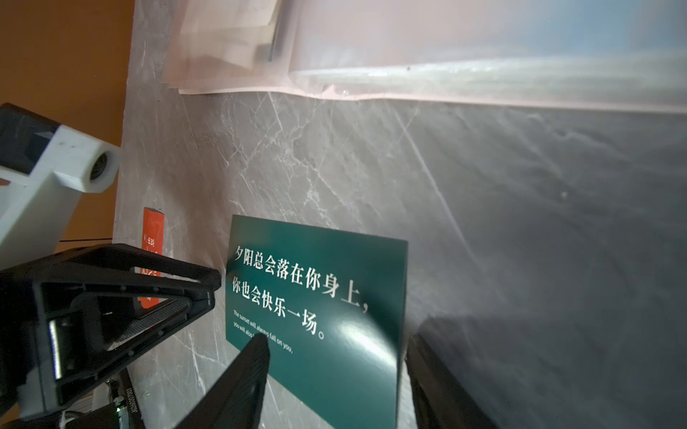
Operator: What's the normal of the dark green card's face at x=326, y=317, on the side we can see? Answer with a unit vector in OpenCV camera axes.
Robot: (-0.60, -0.02, -0.80)
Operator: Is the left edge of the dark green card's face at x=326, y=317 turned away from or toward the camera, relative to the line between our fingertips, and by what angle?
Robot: 38° away
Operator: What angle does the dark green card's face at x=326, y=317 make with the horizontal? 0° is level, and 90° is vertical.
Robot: 0°
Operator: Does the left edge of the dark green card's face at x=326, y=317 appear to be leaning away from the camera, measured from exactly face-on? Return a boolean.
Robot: True
